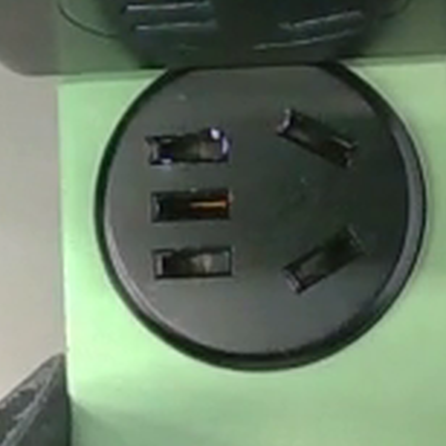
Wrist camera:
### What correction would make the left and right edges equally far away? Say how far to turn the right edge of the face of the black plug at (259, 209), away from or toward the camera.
Turn it 4° away from the camera

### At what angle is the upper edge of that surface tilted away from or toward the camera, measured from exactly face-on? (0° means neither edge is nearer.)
5° away

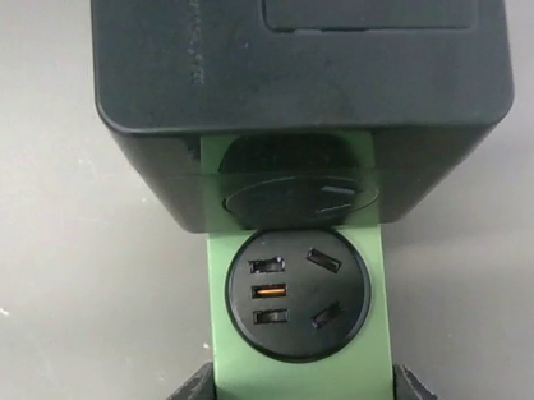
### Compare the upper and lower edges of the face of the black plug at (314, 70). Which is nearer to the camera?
Lower

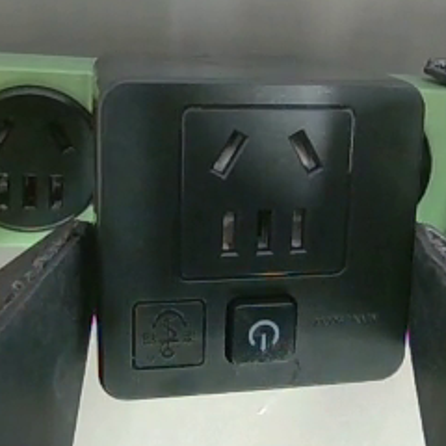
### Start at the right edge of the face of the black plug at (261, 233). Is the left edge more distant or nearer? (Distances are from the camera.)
Nearer

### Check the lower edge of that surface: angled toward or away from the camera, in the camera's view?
Away

